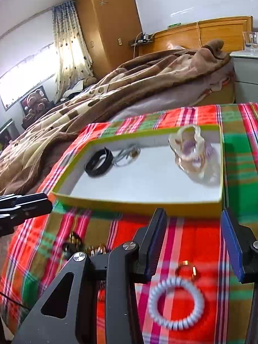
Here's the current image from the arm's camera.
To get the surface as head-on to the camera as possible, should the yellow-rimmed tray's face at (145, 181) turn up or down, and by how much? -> turn it 44° down
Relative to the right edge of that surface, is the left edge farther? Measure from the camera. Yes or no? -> yes
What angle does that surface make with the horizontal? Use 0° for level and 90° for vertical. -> 0°
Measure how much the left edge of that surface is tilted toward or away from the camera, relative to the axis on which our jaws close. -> 9° away
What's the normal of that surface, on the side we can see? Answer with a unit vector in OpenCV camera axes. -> (-0.40, -0.69, -0.60)
